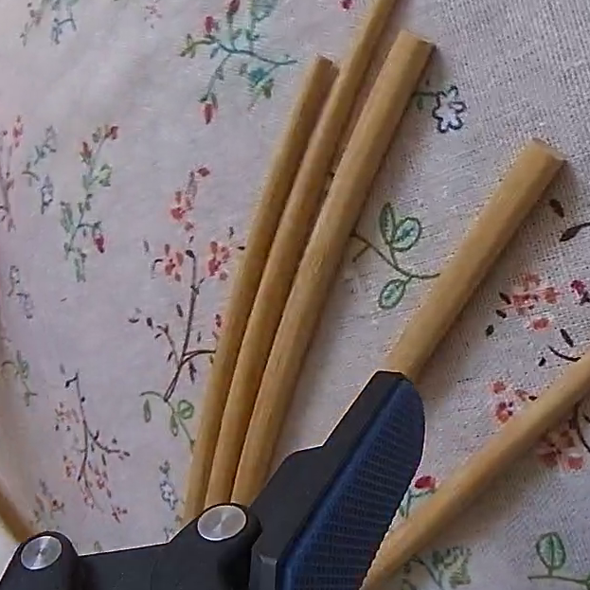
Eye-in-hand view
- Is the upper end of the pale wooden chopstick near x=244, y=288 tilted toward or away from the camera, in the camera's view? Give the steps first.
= Ends: upper x=327, y=58; lower x=190, y=524
Axis, lower to upper (right, down, forward): x=0.31, y=-0.85, z=-0.43
Result: Toward
